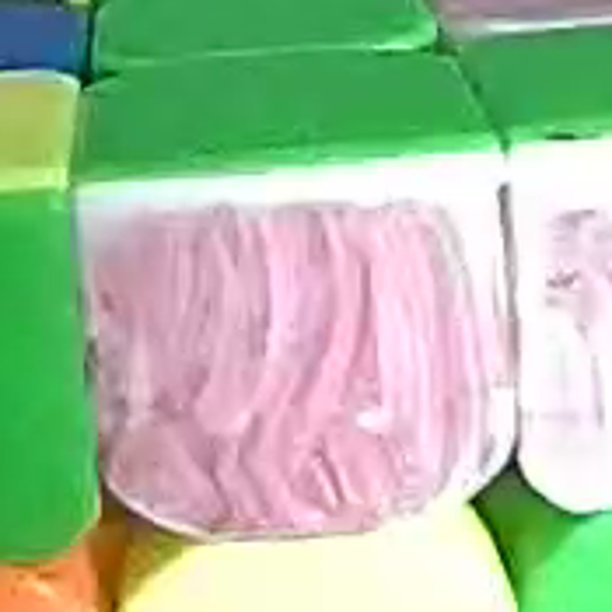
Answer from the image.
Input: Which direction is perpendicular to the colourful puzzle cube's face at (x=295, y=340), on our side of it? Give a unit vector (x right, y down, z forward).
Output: x=0.03, y=0.32, z=-0.95
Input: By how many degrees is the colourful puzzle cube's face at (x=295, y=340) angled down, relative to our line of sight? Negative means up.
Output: 20
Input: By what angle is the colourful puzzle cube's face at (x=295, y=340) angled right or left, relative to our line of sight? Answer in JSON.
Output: {"direction": "right", "degrees": 1}
